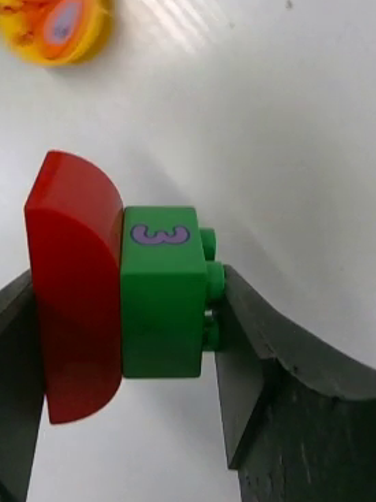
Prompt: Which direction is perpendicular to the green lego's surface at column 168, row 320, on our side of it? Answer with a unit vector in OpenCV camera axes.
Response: x=0.10, y=0.53, z=-0.84

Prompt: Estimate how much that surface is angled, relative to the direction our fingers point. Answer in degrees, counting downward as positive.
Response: -23

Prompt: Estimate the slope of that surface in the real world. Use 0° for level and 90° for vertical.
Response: 14°.

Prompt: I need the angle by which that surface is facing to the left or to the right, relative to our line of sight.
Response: 5° to the right.

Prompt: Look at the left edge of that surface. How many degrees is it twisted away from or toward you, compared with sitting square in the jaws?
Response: 3° toward me.

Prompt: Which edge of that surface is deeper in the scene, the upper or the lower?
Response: The lower edge.

